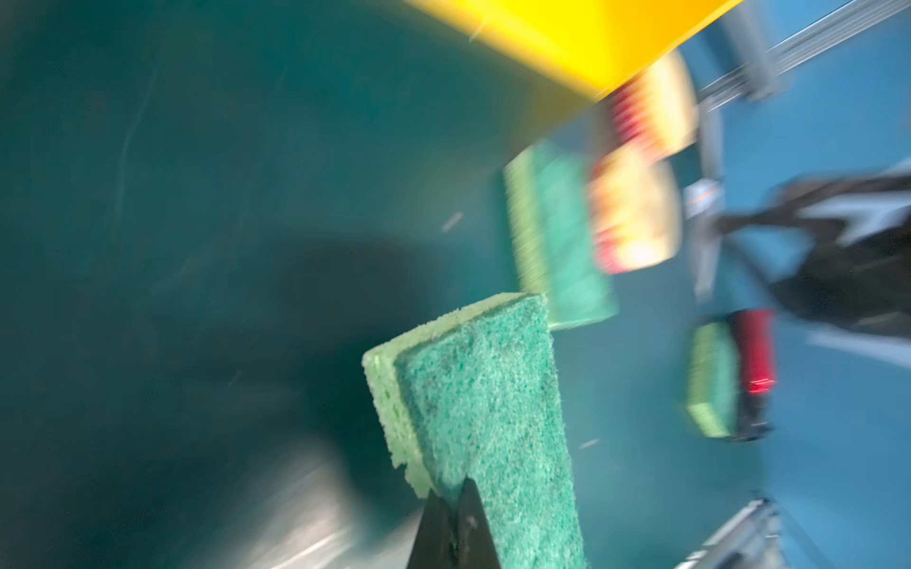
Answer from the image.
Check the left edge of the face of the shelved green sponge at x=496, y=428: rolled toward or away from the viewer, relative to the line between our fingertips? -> Toward.
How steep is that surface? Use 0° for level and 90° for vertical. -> 7 degrees.
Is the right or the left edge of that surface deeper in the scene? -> Right.
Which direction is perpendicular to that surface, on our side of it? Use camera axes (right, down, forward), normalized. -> [0.69, -0.12, -0.72]
